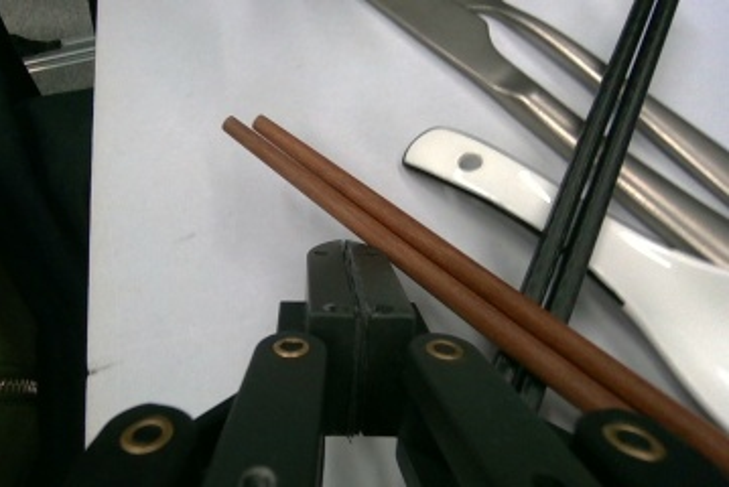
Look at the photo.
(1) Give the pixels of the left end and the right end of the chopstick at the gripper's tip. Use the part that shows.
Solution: [228, 115] and [722, 475]
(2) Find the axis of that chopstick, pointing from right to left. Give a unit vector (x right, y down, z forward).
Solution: x=-0.78, y=-0.59, z=0.22
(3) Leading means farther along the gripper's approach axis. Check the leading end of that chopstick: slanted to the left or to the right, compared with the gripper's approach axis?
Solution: Left.
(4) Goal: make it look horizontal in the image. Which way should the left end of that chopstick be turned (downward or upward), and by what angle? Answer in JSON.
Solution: {"turn": "down", "degrees": 36}
